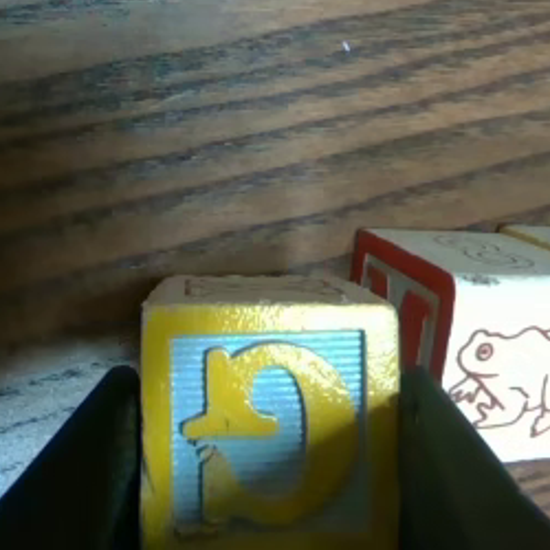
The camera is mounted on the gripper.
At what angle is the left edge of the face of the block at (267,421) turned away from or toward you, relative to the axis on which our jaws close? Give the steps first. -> Normal (right, down, forward): [0.14, 0.10, -0.99]
Line between the fingertips: [1.00, 0.01, 0.03]
Result: toward by 6°
